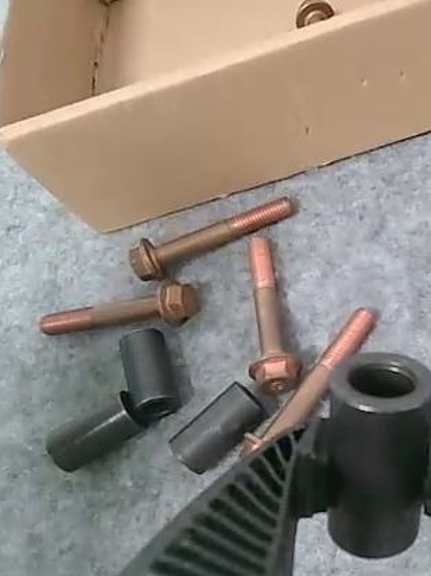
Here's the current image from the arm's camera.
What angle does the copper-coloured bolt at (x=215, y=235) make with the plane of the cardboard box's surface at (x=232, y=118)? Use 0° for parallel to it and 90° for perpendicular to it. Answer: 11°.
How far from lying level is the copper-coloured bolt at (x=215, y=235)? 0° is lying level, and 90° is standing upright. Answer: 6°.
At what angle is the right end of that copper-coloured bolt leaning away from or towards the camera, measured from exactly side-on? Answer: 6° towards.
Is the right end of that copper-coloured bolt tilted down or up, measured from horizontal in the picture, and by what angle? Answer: 21° up.
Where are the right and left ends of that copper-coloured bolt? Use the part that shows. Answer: (x=293, y=205) and (x=132, y=267)
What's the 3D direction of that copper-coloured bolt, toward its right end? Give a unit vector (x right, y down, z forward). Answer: (0.91, -0.39, -0.14)
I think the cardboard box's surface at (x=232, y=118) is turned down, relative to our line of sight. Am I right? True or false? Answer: True.
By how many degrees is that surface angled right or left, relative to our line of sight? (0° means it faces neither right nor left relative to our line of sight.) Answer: 4° right.
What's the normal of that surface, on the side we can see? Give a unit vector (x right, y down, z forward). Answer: (0.06, 0.83, -0.55)
